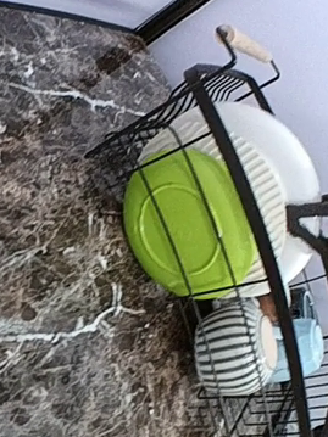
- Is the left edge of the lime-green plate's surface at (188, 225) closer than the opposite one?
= no
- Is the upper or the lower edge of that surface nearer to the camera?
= upper
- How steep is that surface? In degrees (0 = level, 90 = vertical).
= 89°
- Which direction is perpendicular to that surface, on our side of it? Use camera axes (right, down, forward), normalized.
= [-0.43, 0.24, -0.87]
